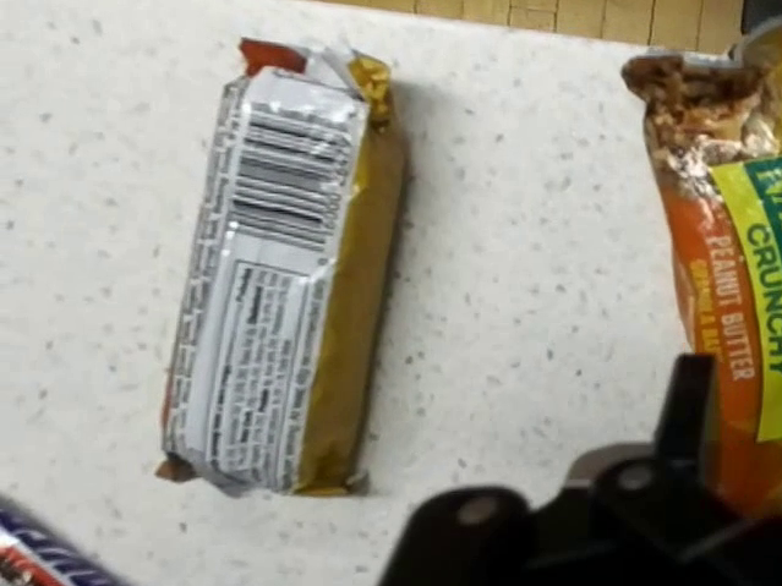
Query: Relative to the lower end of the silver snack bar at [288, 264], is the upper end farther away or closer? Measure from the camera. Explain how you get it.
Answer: Ends: upper [318, 37]; lower [257, 496]
Axis, lower to upper (right, down, forward): (0.13, -0.98, -0.18)
Result: Closer.
